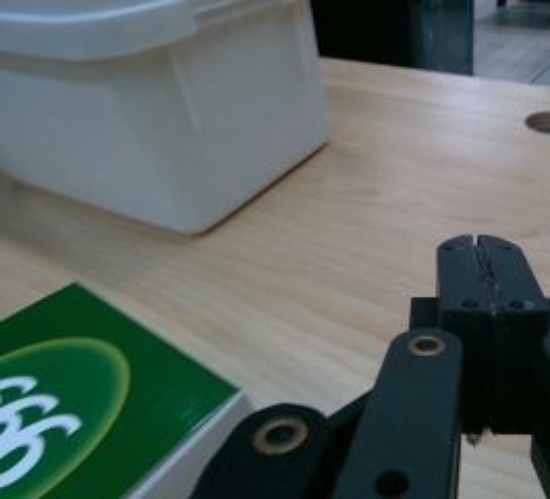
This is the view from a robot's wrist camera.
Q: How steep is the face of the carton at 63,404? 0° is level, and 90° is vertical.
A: 0 degrees
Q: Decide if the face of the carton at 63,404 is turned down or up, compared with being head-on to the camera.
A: up
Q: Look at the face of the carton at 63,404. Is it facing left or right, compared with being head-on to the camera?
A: left
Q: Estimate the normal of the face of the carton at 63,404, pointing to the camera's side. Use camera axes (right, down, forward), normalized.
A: [-0.26, -0.77, -0.58]
